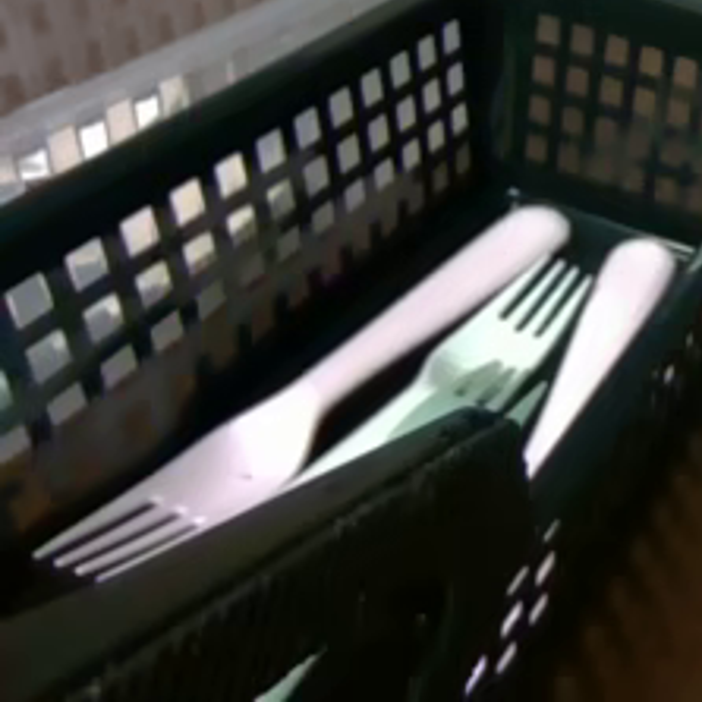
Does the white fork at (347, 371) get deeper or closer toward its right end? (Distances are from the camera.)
deeper
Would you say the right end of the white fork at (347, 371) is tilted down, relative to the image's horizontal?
no
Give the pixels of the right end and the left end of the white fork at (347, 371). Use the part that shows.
(554, 206) and (72, 587)
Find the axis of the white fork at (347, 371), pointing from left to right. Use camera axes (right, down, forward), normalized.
(0.65, -0.57, 0.50)
